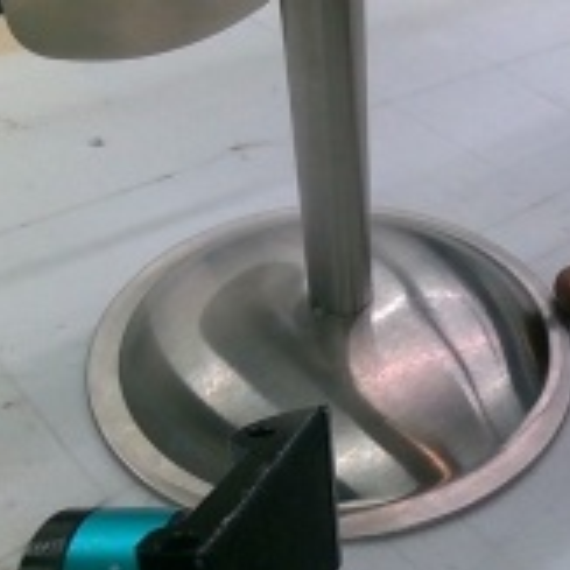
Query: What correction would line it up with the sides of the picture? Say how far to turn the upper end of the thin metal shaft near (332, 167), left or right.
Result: turn it 4 degrees right
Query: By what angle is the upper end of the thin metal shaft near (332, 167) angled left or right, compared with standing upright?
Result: 0 degrees
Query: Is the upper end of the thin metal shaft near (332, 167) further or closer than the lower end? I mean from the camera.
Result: closer
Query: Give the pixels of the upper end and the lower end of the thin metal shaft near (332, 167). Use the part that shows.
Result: (321, 0) and (342, 316)
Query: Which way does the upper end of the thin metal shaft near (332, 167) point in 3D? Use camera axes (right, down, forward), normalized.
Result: x=-0.09, y=-0.80, z=-0.59
